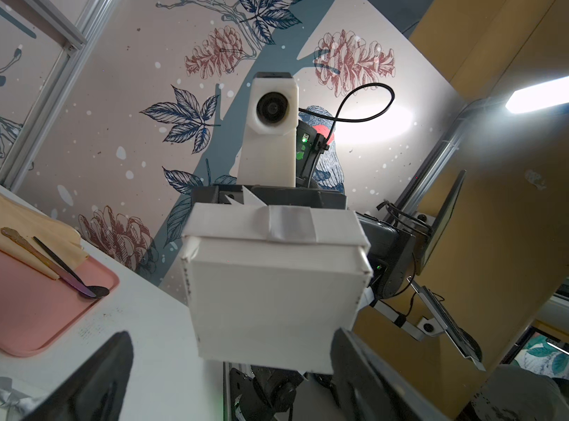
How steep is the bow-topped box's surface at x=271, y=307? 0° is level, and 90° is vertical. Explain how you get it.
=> Normal (right, down, forward): [0.08, 0.50, -0.86]
Up: [0.59, -0.81, 0.01]
Result: 69°.
